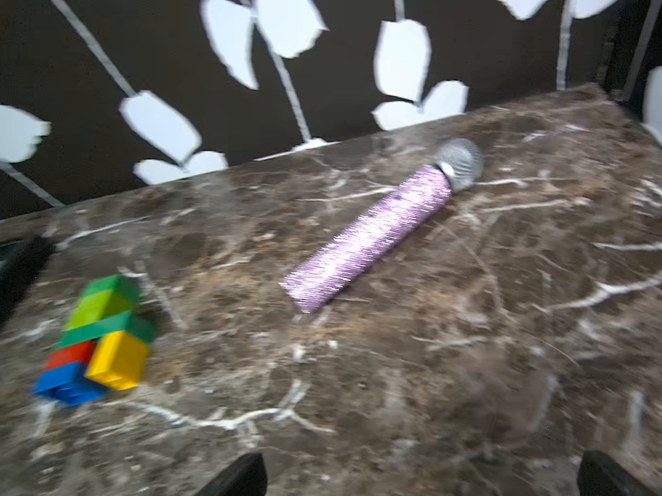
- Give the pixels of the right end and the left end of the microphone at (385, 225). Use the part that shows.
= (479, 148) and (293, 300)
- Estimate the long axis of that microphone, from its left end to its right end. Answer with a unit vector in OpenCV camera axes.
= x=0.79, y=-0.61, z=0.12
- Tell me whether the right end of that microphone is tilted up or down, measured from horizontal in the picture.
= Up
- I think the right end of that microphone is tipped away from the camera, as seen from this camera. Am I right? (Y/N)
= Y
